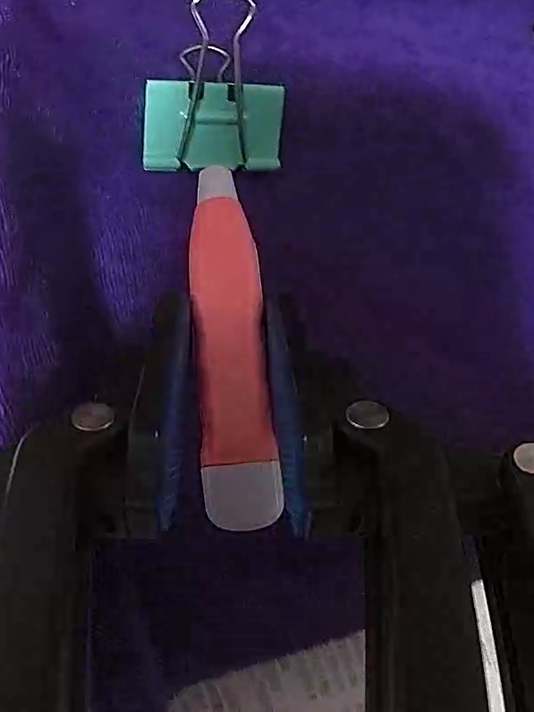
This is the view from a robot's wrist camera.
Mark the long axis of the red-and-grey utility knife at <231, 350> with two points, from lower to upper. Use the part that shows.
<247, 531> and <215, 167>

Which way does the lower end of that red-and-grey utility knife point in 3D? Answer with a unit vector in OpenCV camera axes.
(0.11, 0.96, -0.24)

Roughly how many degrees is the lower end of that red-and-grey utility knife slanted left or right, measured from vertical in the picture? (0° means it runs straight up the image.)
Right by 5 degrees

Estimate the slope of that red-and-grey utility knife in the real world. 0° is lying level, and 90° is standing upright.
3 degrees

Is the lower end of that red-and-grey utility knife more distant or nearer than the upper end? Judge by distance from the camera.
Nearer

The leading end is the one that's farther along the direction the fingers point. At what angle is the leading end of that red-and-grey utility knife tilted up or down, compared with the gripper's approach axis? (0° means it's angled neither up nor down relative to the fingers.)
Up by 41 degrees

